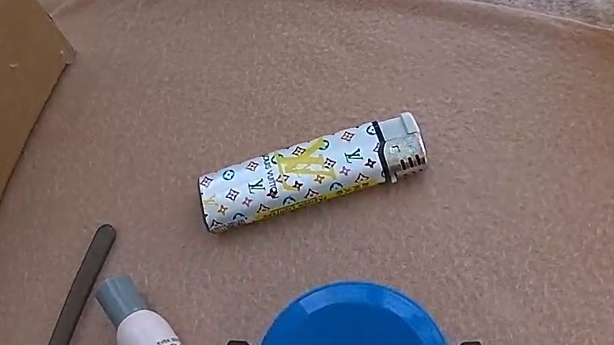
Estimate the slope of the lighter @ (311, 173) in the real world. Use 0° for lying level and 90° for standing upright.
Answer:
0°
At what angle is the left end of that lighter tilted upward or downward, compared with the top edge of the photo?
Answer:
down by 17°
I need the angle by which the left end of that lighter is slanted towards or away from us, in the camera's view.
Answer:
away by 2°
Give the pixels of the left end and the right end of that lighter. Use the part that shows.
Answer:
(200, 209) and (422, 139)
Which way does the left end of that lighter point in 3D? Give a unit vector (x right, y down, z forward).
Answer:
[-0.95, 0.30, 0.04]
